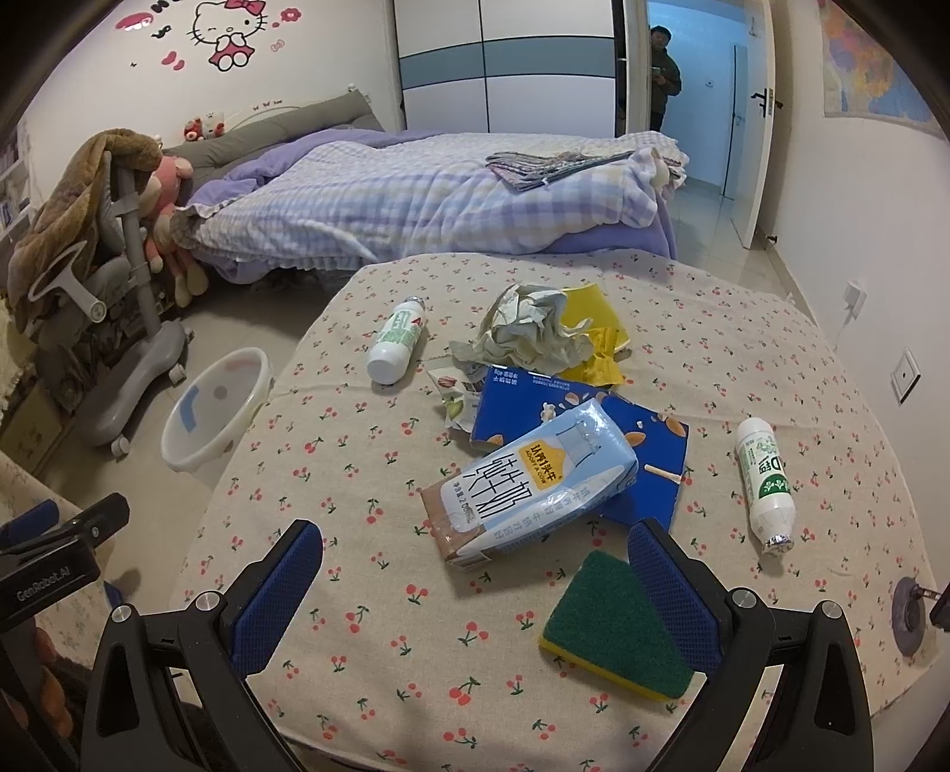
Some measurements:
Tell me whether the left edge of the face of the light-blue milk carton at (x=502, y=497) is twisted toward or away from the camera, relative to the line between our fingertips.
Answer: away
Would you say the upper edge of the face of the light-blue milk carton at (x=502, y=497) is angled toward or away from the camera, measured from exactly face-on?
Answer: away
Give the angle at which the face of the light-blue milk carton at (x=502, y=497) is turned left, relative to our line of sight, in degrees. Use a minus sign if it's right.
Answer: 11
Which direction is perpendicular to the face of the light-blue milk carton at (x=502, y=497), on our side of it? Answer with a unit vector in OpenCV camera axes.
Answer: [-0.25, -0.56, -0.79]
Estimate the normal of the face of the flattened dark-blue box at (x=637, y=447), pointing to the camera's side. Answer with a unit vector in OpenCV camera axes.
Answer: [-0.01, -0.59, -0.81]
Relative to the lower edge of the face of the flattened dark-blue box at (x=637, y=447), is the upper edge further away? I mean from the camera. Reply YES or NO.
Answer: YES
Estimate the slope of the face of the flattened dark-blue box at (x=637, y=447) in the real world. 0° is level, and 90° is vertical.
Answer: 11°
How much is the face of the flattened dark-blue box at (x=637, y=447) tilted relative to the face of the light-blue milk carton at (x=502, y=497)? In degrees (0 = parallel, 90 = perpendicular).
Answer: 14°
